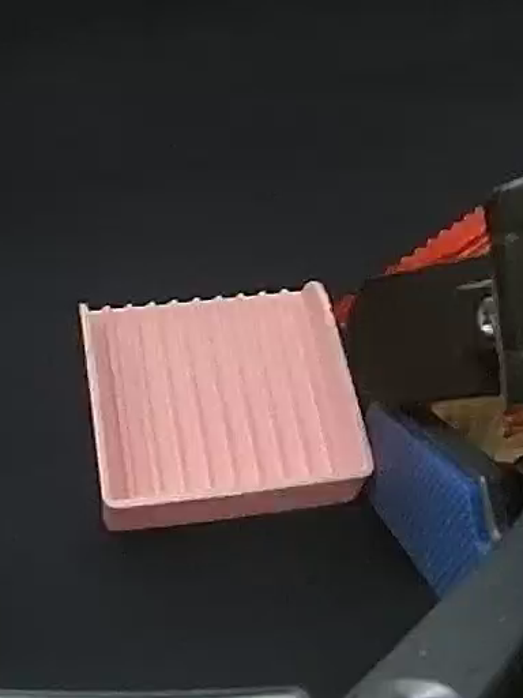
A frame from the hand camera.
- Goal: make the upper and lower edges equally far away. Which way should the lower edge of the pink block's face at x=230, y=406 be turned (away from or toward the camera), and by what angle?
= turn it 31° away from the camera
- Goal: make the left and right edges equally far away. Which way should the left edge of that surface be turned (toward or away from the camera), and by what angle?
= turn it 2° away from the camera
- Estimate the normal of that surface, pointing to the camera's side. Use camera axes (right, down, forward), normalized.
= (0.06, -0.56, -0.83)
